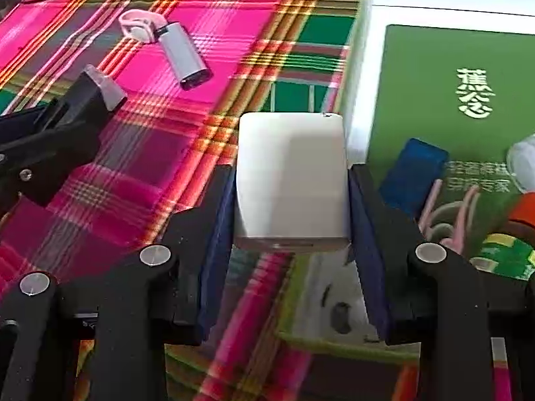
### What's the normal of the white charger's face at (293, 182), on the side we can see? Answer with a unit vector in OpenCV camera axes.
(-0.08, -0.24, -0.97)

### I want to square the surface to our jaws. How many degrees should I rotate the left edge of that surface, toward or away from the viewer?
turn it toward the viewer by 2 deg

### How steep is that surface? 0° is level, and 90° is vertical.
18 deg

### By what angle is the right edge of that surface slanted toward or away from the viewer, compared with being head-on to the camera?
toward by 1 deg

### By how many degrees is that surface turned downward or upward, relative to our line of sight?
up by 16 deg

